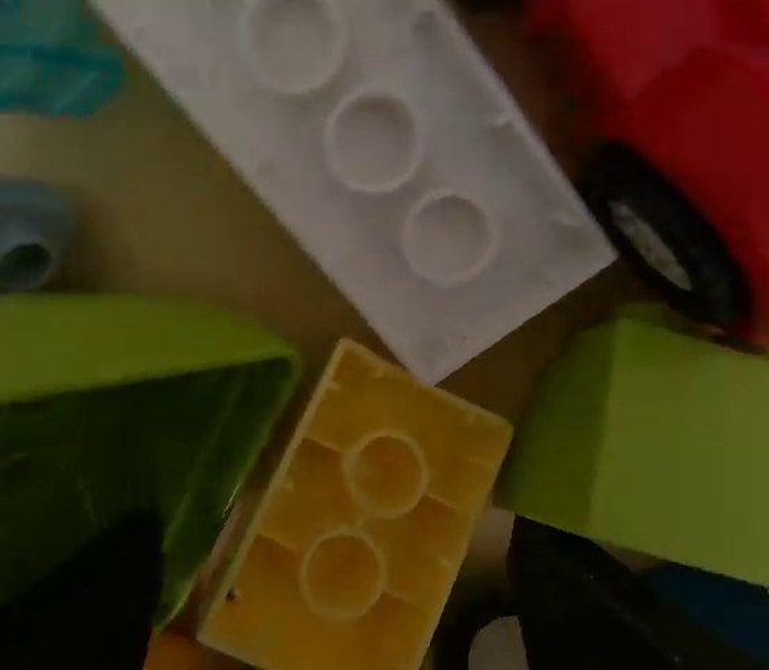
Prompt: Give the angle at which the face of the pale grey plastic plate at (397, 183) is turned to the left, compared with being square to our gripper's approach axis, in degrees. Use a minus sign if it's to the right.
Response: 3

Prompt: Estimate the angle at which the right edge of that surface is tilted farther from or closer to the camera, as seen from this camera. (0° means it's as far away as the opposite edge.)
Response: 3 deg farther

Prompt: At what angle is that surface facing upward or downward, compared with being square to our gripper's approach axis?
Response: 7 deg up

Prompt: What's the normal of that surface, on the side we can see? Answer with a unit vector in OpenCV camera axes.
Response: [0.03, 0.32, -0.95]

